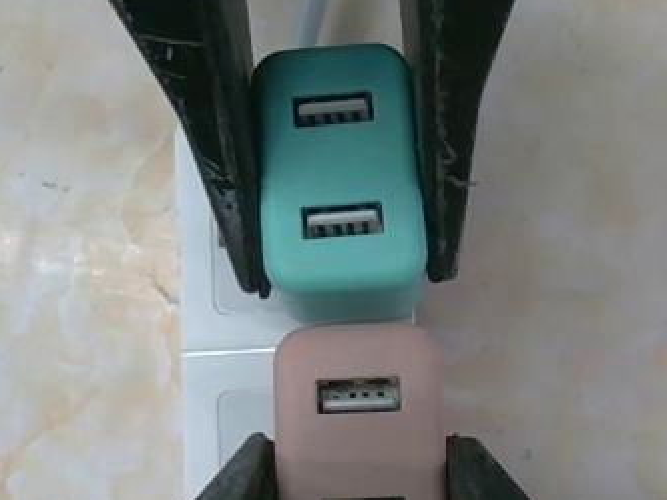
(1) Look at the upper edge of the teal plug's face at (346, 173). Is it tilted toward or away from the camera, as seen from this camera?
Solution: away
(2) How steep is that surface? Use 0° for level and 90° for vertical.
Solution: 3°
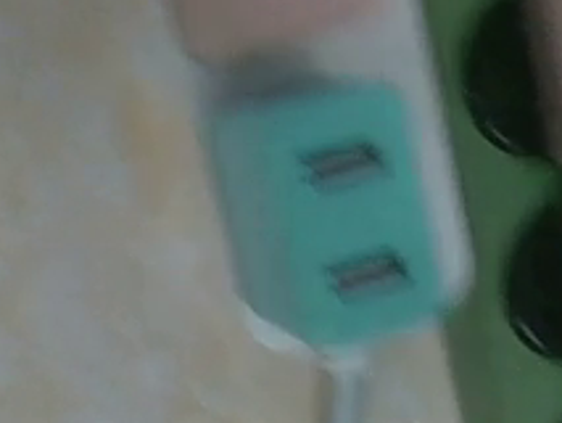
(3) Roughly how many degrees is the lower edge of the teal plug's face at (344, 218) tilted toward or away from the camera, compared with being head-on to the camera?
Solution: 3° away
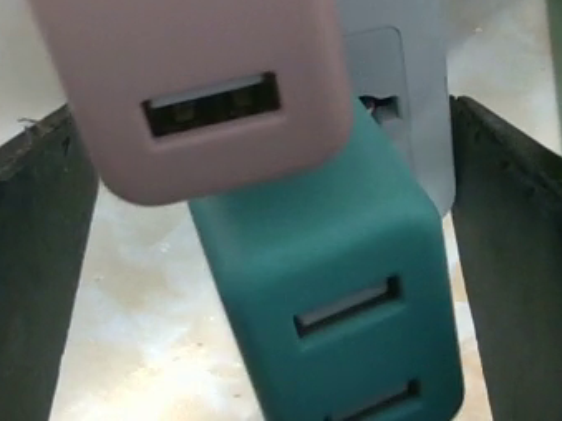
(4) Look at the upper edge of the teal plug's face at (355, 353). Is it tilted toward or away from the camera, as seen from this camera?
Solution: toward
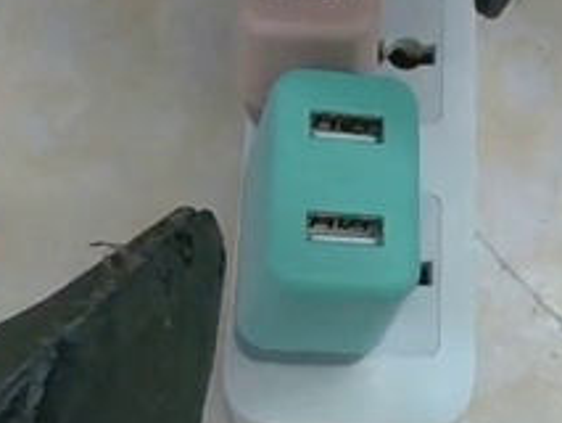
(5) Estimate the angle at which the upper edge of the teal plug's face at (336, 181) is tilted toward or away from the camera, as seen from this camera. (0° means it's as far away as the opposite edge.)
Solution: 21° away
